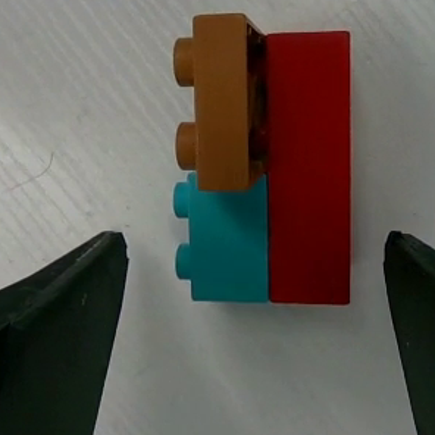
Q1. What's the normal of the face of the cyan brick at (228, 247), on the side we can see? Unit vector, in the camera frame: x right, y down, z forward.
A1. [-0.22, 0.23, -0.95]

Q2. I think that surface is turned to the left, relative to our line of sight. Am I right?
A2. yes

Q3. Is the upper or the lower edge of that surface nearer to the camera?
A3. upper

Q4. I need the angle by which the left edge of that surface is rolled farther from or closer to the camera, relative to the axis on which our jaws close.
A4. farther by 8 degrees

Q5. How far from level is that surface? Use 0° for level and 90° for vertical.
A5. 3 degrees

